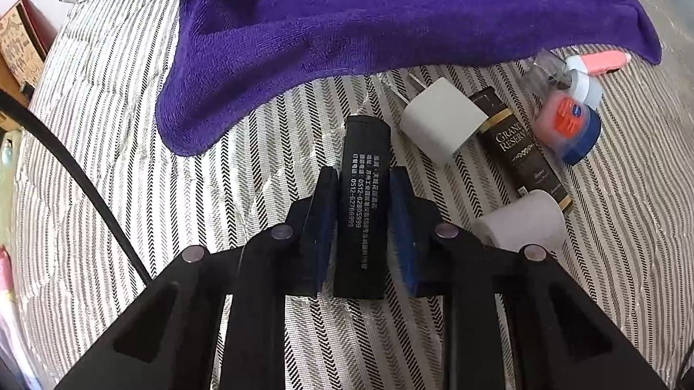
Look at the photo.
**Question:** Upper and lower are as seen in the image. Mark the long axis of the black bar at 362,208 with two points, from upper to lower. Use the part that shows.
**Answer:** 365,115 and 358,299

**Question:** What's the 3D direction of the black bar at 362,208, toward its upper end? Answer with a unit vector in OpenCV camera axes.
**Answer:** [0.06, -0.98, 0.20]

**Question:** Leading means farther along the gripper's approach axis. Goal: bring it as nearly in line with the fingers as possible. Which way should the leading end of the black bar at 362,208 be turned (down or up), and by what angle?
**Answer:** Turn it down by 45°.

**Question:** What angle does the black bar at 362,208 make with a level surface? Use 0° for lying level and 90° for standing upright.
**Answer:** 1°.

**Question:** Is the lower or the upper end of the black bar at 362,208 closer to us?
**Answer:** Lower.

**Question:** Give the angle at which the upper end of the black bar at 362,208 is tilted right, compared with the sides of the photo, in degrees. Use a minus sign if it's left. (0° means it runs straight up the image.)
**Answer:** 2

